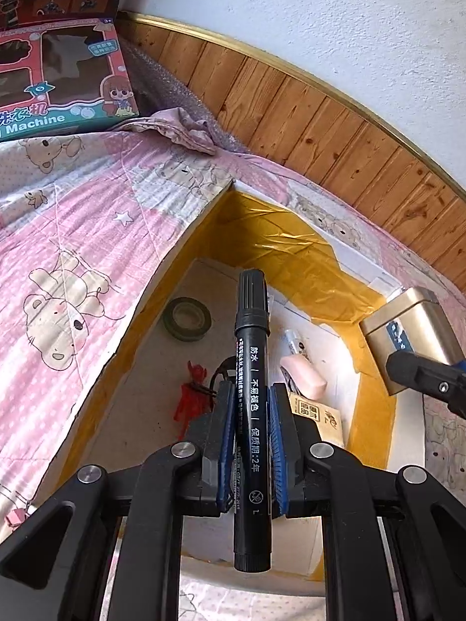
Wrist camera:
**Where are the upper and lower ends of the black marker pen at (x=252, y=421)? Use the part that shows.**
(x=251, y=268) and (x=254, y=572)

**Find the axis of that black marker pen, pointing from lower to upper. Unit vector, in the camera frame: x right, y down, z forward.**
(0.02, -0.85, 0.53)

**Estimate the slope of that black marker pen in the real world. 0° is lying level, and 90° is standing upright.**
5°.

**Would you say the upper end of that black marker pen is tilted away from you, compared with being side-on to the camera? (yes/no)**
Yes.

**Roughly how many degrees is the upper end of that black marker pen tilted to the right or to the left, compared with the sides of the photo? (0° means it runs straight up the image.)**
1° left.

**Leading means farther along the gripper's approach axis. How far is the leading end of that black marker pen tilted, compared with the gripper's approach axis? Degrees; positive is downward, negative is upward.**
-43

